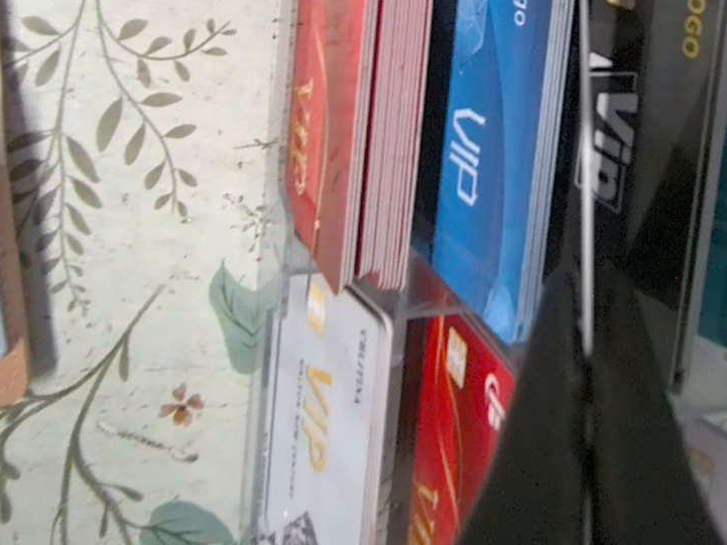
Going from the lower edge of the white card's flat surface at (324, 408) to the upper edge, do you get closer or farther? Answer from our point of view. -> closer
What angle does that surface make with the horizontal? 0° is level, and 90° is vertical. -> 64°
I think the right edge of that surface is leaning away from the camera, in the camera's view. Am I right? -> no
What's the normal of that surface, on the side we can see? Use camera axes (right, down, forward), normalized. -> (-0.83, 0.28, -0.48)
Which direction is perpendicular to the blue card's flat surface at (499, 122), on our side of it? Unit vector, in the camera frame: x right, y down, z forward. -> (-0.88, 0.23, -0.41)
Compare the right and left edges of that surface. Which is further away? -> the left edge
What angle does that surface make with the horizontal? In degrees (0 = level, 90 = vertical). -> 70°
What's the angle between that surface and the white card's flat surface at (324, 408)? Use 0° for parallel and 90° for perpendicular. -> 6°
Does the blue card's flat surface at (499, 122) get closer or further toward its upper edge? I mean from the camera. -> closer
